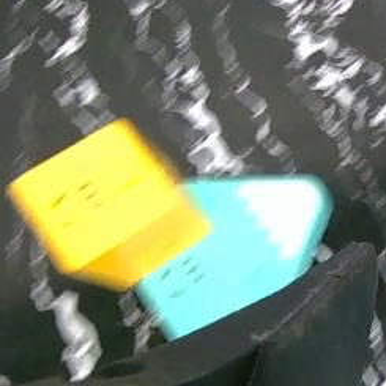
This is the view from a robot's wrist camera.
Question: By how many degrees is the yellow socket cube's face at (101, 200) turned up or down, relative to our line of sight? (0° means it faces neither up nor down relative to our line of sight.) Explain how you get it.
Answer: Normal (right, down, forward): x=-0.32, y=-0.29, z=-0.90
Result: 18 deg up

